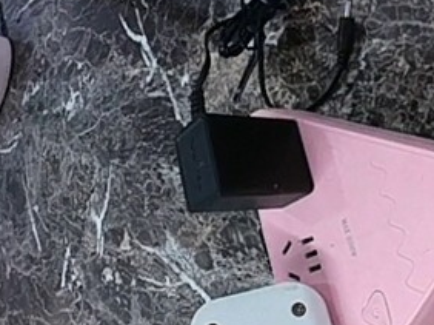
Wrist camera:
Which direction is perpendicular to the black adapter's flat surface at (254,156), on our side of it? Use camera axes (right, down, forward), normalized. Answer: x=0.47, y=-0.27, z=-0.84
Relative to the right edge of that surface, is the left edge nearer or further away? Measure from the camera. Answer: Nearer.
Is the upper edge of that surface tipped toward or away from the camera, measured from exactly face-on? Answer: Away.
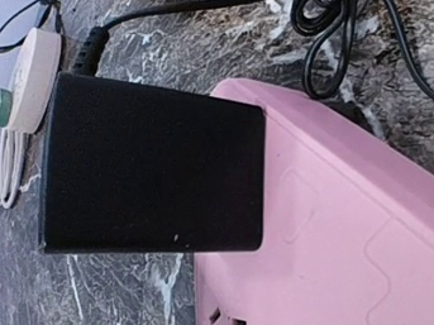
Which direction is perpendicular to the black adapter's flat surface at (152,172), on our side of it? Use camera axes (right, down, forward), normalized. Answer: x=0.31, y=-0.16, z=-0.94
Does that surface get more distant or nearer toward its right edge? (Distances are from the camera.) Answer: More distant.
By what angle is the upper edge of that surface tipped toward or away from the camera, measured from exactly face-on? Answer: 9° away.
